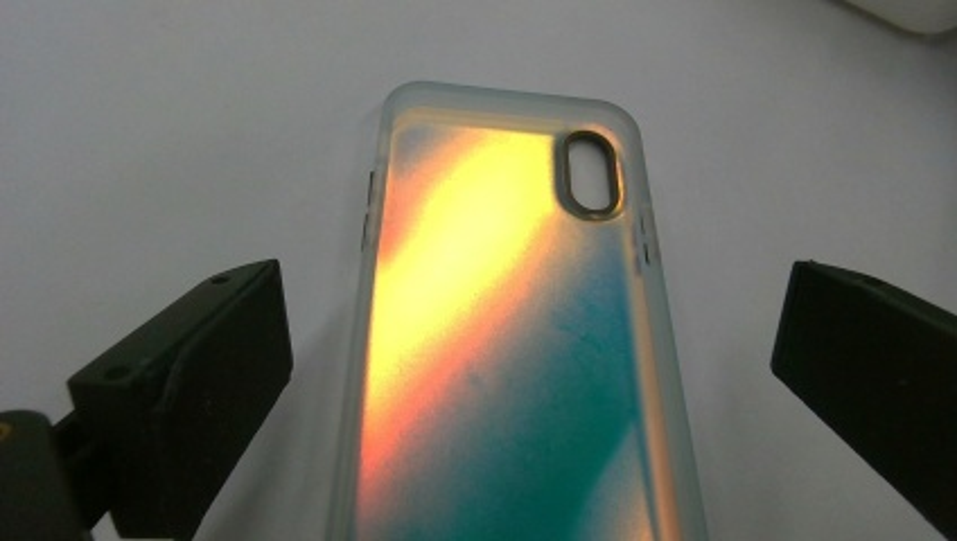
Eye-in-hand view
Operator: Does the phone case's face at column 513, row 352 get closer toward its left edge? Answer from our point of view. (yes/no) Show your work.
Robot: Normal (right, down, forward): [0.15, -0.46, -0.88]
Result: yes
